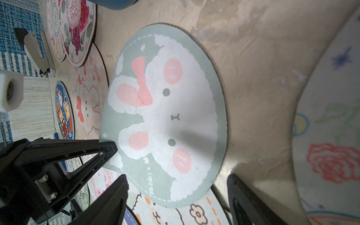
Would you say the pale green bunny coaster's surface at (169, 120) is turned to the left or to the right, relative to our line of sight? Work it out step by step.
Normal (right, down, forward): (-0.52, 0.11, -0.85)
Result: left
